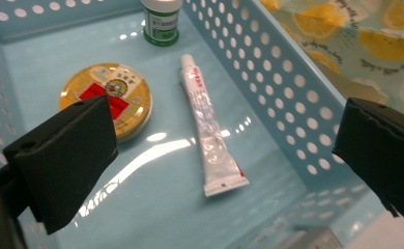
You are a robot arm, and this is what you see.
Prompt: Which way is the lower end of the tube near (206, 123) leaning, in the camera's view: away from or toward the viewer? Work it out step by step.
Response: Ends: lower (227, 191); upper (185, 54)
Axis, upper to lower (right, down, forward): [0.27, 0.89, -0.36]
Result: Toward.

